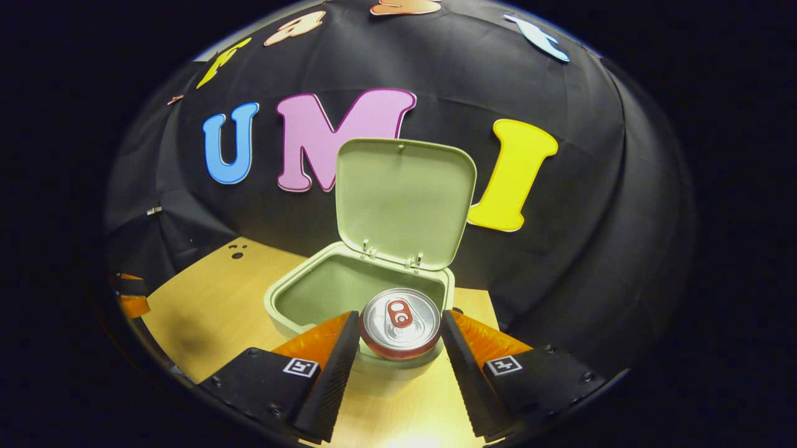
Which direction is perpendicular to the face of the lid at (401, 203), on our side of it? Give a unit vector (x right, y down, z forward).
(-0.39, 0.38, -0.84)
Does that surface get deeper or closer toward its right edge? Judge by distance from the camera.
closer
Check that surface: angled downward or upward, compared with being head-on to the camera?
downward
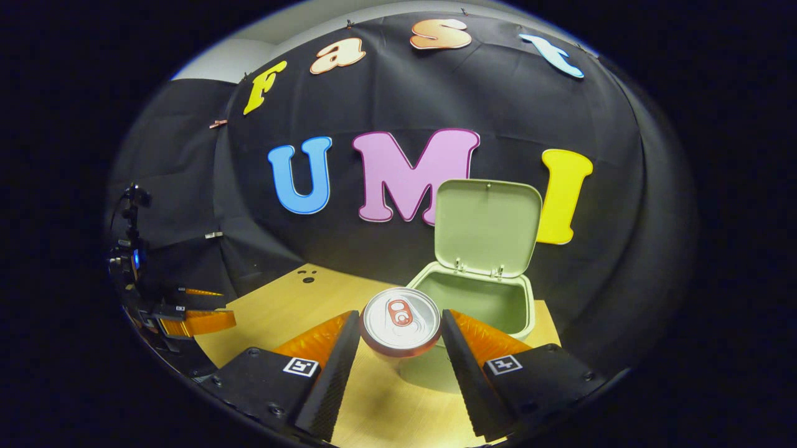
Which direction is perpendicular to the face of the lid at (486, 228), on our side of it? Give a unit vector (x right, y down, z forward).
(-0.56, 0.28, -0.78)
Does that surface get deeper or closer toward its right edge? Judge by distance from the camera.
closer
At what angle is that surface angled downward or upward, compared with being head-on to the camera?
18° downward
